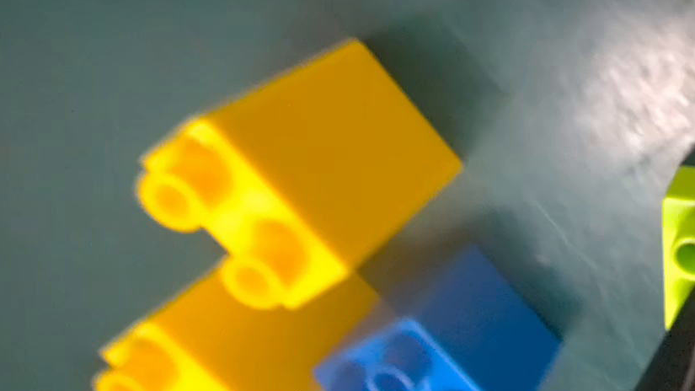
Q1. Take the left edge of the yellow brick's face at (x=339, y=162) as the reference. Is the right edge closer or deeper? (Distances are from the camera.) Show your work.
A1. Normal (right, down, forward): [0.40, -0.27, -0.88]
Result: deeper

